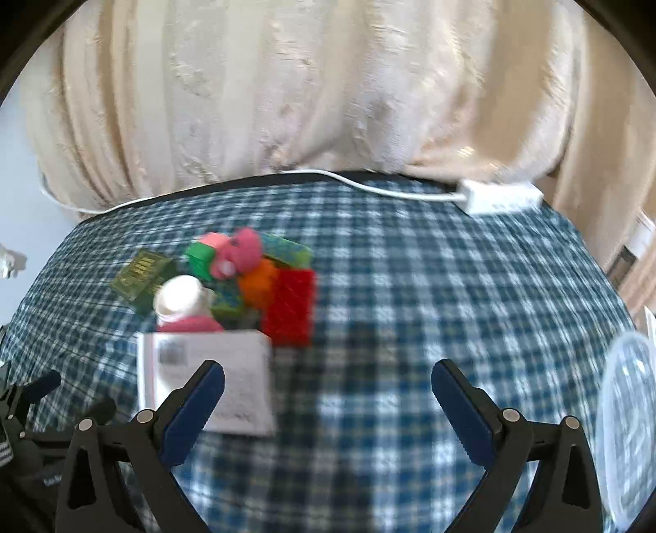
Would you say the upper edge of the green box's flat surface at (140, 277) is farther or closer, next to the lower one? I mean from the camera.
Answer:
farther
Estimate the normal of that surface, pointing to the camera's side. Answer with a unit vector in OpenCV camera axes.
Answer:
[-0.02, -0.74, -0.67]
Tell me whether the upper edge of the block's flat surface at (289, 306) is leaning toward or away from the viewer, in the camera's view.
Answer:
away
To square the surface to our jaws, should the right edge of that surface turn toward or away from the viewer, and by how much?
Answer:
turn it 3 deg away from the viewer
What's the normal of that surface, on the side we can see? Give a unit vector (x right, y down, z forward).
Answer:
[-0.05, -0.71, -0.70]
